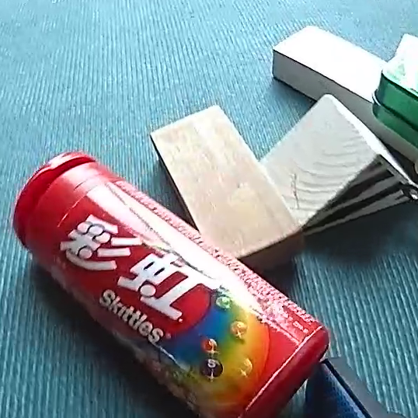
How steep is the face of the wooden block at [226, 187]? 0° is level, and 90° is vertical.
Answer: 1°
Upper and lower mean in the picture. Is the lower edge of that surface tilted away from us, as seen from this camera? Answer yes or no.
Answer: no
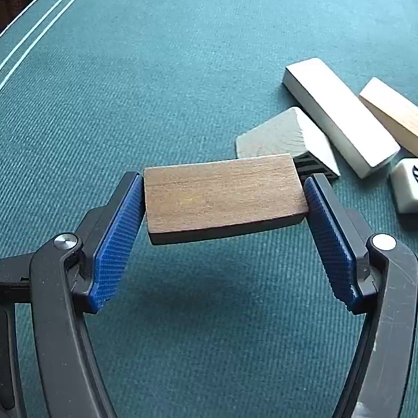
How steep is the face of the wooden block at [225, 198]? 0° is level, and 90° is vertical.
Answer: 5°
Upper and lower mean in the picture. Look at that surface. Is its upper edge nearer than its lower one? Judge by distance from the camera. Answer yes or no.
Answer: no
